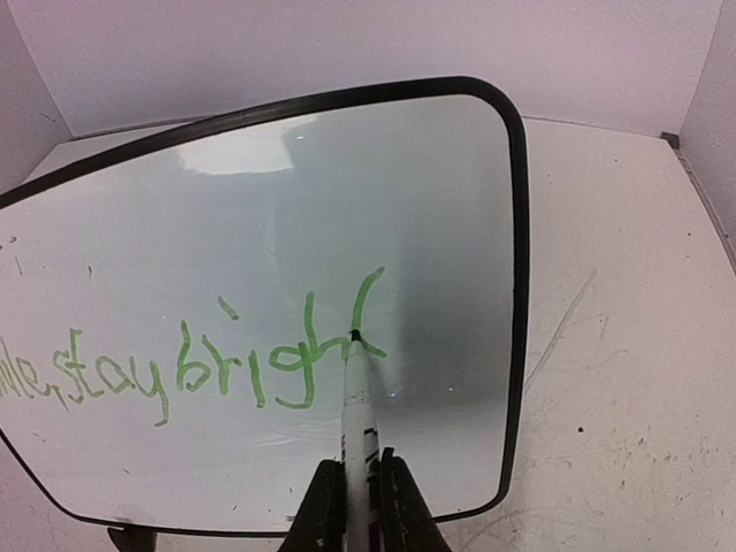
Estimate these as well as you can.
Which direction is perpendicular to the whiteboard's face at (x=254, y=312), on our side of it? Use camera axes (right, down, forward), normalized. [0.03, 0.37, -0.93]
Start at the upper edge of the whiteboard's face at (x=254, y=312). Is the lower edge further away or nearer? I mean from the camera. further away
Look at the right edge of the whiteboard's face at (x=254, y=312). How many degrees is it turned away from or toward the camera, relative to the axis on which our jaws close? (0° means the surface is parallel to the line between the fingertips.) 1° away
